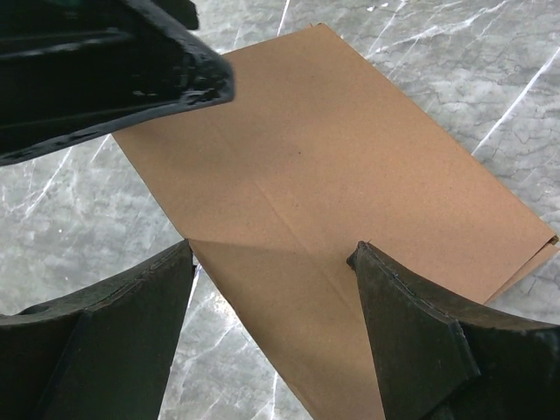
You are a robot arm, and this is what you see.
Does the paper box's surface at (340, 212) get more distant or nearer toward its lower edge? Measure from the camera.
nearer
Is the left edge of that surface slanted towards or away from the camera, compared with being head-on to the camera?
towards the camera
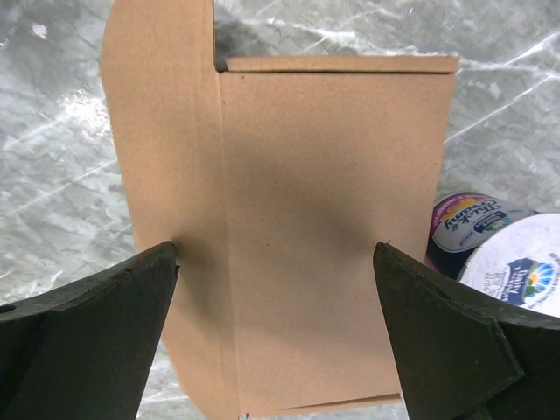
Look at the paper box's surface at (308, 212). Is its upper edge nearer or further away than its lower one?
nearer
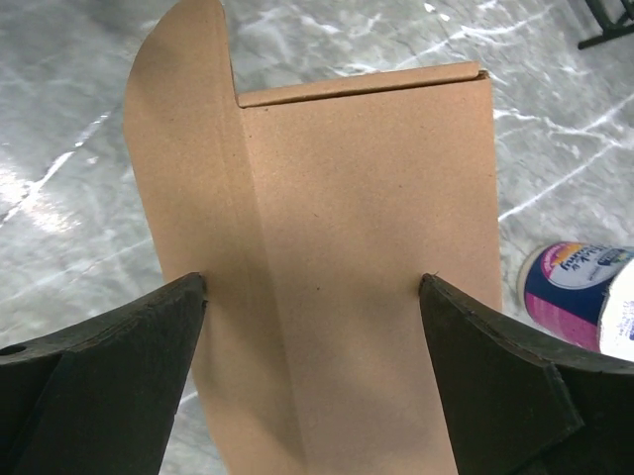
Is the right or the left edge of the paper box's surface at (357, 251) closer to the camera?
the left edge
